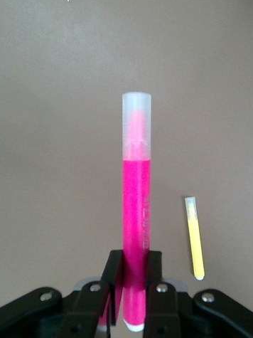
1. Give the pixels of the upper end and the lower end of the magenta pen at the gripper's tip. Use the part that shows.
x=138, y=92 and x=134, y=331
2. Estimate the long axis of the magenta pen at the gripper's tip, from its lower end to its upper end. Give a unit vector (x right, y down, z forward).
x=0.01, y=-1.00, z=-0.06
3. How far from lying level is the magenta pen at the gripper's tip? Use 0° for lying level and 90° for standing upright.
2°
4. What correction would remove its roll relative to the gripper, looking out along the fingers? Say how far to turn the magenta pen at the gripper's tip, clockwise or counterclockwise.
Turn it 2° counterclockwise
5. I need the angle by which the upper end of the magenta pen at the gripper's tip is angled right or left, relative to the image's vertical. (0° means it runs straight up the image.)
1° right
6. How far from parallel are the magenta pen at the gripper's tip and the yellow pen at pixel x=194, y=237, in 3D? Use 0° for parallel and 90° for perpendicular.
9°
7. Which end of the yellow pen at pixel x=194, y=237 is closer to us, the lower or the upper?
The upper end
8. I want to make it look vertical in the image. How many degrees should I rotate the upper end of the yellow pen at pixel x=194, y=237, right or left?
Turn it 7° right
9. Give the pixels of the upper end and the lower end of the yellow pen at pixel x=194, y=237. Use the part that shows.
x=189, y=197 and x=199, y=280
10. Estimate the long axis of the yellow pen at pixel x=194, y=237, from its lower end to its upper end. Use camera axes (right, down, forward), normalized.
x=-0.14, y=-0.99, z=-0.09
